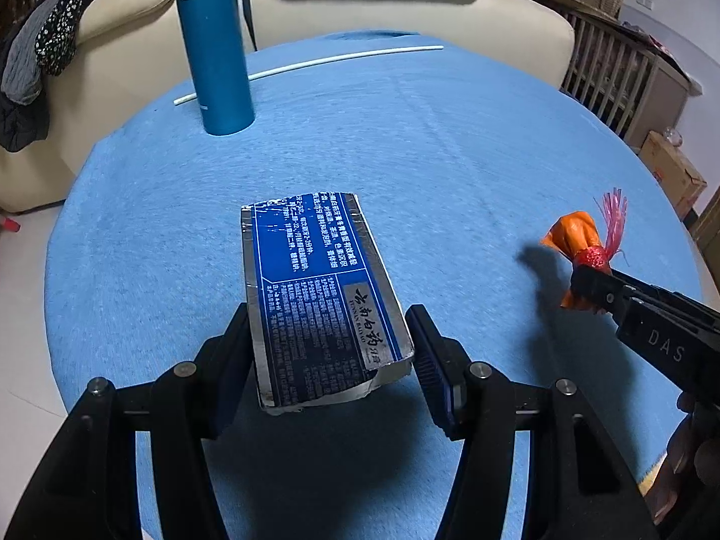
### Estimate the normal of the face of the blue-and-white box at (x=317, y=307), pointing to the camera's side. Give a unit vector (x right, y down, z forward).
[0.02, -0.57, -0.82]

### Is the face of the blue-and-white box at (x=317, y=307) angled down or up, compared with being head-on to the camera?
Up.

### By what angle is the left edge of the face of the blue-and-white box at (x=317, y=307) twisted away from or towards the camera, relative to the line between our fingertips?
Away from the camera by 4°.

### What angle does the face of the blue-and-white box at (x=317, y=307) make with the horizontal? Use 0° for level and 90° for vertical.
4°.

